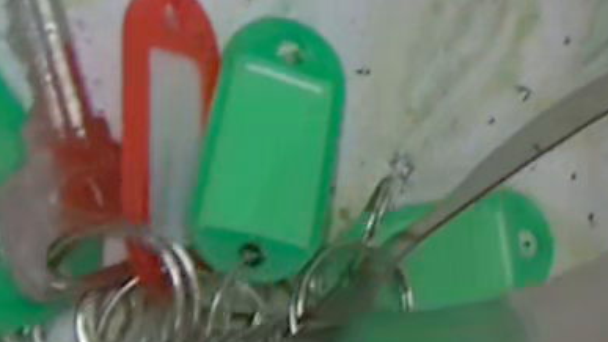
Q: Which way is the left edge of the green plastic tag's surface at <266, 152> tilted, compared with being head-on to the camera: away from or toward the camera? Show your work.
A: Normal (right, down, forward): x=0.37, y=-0.31, z=-0.88
Result: toward the camera
